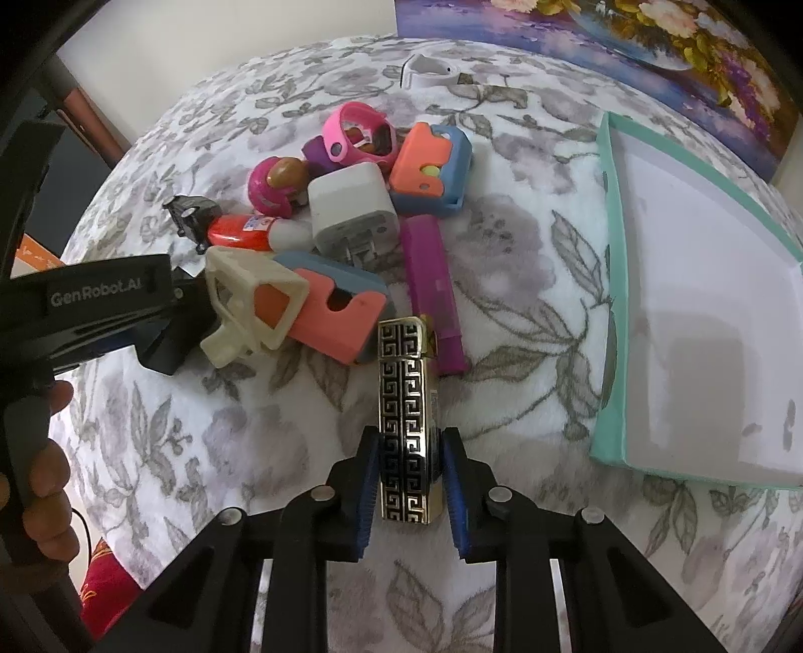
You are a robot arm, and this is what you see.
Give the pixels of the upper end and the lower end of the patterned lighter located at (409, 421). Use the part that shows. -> (406, 317) and (412, 524)
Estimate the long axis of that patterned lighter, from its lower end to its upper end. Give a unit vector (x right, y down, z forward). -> x=-0.02, y=-0.97, z=0.24
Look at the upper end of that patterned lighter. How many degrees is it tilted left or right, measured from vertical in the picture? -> 2° left
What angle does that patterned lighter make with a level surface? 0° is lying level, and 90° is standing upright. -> 6°
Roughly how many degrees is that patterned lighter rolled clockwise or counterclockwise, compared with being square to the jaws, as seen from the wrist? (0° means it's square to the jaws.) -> 2° counterclockwise
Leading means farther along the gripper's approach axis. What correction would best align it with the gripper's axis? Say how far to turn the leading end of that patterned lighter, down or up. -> turn it 66° down
